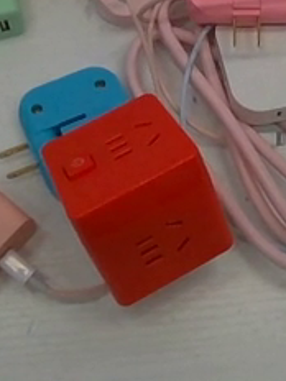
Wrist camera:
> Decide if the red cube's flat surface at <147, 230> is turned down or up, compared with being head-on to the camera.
Down.
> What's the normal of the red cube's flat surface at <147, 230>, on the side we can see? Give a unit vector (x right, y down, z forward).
(0.32, 0.55, -0.77)
